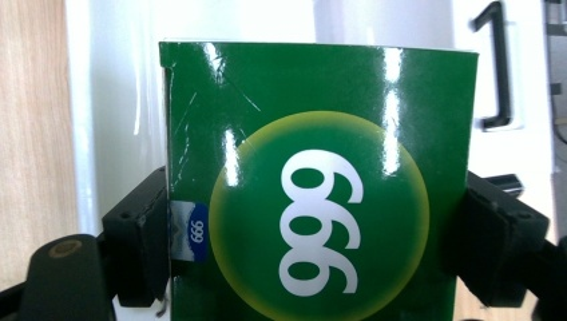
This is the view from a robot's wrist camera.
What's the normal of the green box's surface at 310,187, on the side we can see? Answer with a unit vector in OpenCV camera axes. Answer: (-0.01, 0.15, -0.99)
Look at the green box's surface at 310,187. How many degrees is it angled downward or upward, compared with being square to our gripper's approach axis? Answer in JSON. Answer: {"direction": "up", "degrees": 10}
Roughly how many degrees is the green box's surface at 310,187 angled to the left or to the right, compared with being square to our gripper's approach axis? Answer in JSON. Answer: {"direction": "left", "degrees": 1}
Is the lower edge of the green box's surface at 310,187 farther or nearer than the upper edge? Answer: Farther.
